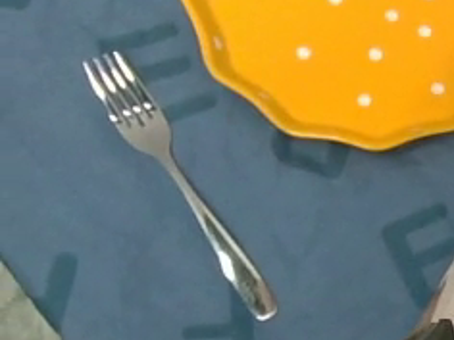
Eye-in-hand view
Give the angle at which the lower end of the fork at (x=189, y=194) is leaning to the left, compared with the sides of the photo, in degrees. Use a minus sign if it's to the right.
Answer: -33
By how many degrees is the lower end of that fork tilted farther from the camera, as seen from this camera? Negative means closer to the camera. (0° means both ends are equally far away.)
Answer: -20
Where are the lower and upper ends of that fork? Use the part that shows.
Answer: (x=271, y=317) and (x=98, y=56)
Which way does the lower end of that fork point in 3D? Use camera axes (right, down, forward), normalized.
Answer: x=0.47, y=0.81, z=-0.34
